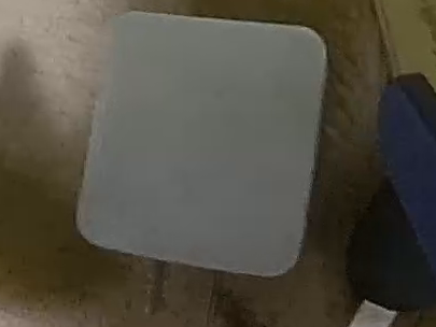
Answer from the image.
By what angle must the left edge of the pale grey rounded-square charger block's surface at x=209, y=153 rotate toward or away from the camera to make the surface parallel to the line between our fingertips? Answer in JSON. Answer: {"turn": "toward", "degrees": 15}
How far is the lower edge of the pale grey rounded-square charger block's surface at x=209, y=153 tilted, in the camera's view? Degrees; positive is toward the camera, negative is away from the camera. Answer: 1
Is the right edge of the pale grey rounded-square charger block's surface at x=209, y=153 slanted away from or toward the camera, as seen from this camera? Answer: Toward.
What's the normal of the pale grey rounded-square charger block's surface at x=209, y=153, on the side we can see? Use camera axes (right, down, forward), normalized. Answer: x=-0.16, y=0.00, z=-0.99
